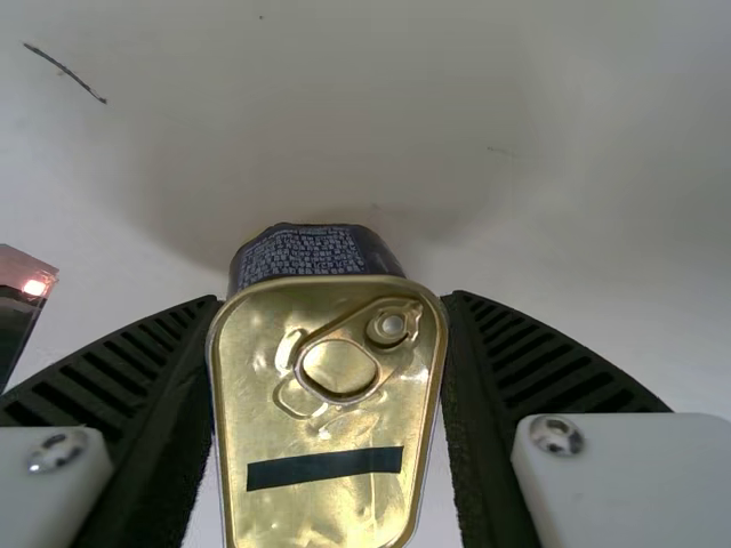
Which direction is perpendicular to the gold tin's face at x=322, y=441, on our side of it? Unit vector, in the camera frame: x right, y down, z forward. [0.20, 0.24, -0.95]
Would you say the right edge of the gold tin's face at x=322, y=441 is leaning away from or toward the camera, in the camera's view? Away from the camera.
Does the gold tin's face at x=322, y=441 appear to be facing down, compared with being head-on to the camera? Yes.
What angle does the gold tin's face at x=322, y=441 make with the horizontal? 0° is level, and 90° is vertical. 7°.
